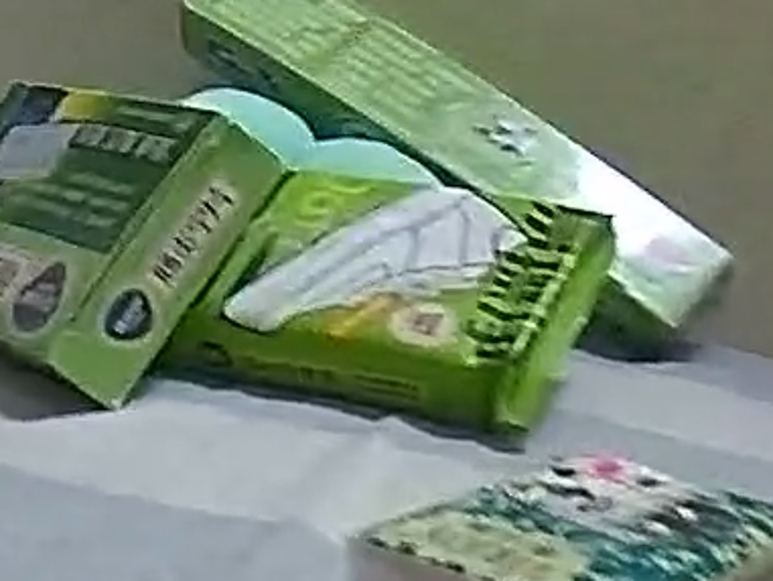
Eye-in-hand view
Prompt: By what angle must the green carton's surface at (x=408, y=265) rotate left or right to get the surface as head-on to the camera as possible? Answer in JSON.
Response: {"turn": "right", "degrees": 7}

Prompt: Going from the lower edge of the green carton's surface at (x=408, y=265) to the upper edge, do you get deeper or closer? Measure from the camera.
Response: Deeper.

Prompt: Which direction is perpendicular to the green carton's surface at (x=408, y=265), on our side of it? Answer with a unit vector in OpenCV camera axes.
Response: (-0.09, -0.70, -0.71)

